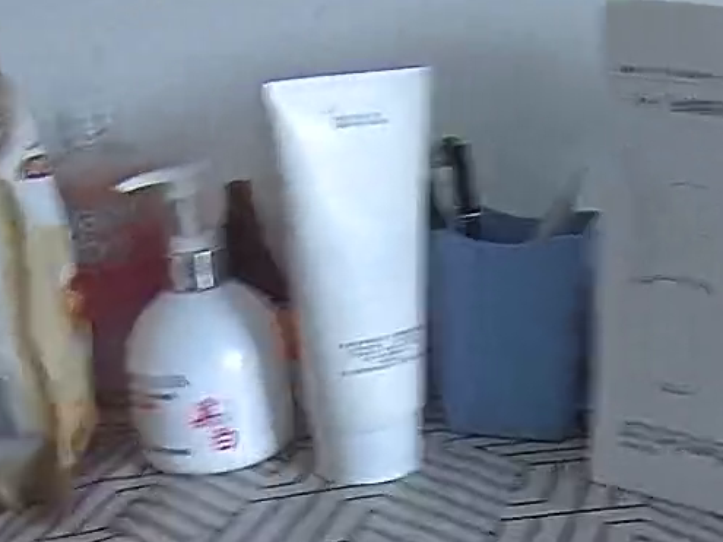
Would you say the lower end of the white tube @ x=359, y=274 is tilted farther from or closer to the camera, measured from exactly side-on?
Farther.

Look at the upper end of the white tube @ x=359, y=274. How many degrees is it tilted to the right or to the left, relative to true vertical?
Right by 2 deg.

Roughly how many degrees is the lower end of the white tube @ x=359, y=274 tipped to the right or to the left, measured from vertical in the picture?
Right by 1 deg.

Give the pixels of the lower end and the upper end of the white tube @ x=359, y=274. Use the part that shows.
x=364, y=483 and x=356, y=69

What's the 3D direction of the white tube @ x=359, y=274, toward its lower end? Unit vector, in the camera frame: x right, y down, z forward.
(0.03, 0.99, 0.16)

